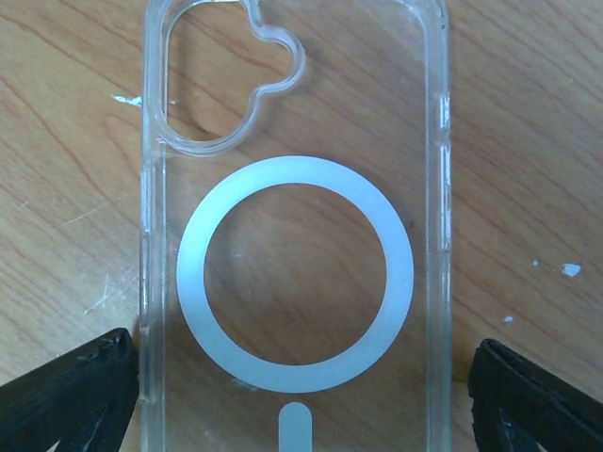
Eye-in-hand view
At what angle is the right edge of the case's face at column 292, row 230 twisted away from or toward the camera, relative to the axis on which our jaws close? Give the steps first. Normal (right, down, forward): x=0.00, y=-0.02, z=-1.00
Line between the fingertips: x=1.00, y=-0.01, z=-0.02
Result: 1° away
